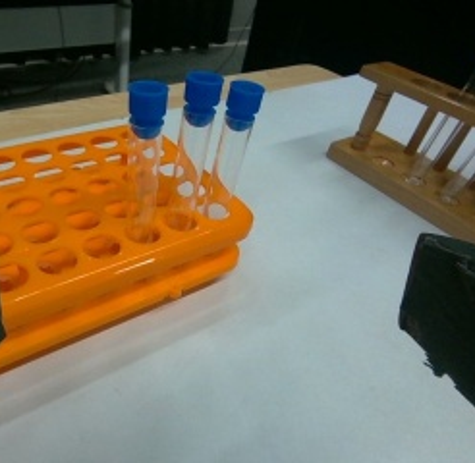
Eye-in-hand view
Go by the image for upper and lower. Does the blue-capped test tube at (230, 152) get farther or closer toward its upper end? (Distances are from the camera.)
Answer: Closer.
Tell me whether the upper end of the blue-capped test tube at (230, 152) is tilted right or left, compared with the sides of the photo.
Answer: Right.
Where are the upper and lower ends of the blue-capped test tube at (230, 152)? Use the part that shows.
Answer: (251, 81) and (212, 218)
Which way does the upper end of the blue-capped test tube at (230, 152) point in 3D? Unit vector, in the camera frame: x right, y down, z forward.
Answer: x=0.25, y=-0.75, z=-0.62
